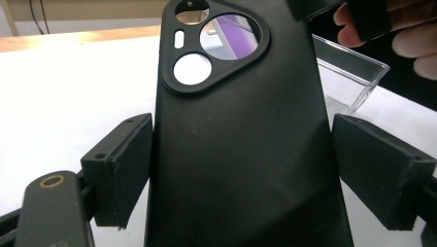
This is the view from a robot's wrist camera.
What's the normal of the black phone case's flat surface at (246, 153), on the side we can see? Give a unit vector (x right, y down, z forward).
x=-0.07, y=-0.36, z=-0.93
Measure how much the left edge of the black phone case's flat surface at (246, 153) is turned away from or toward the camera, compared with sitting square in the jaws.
4° away from the camera
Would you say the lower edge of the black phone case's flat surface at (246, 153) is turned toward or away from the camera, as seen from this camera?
Toward the camera
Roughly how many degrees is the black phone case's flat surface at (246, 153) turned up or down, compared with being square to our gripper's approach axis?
39° up
